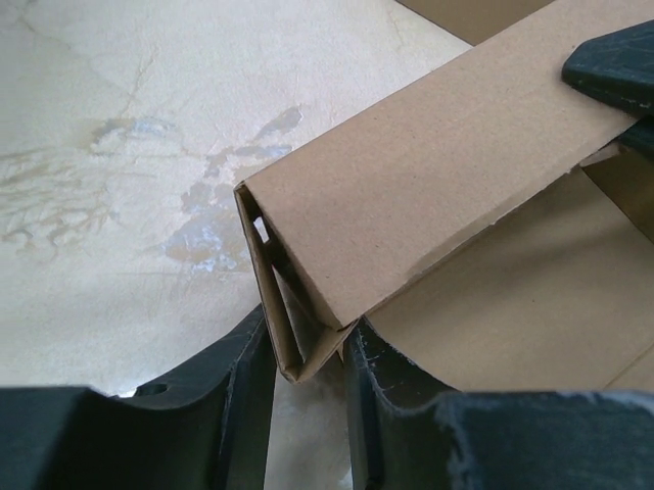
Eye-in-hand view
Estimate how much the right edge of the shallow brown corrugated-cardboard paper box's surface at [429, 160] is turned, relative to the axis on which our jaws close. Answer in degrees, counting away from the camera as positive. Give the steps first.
Normal (right, down, forward): x=0.00, y=-0.26, z=-0.96
Line between the fingertips: x=1.00, y=0.00, z=0.00
Result: 0
